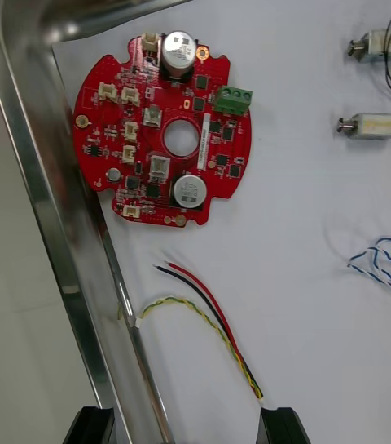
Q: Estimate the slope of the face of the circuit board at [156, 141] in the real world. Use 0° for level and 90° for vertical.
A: 9°
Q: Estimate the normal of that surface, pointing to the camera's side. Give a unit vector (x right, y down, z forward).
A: x=0.15, y=0.06, z=-0.99
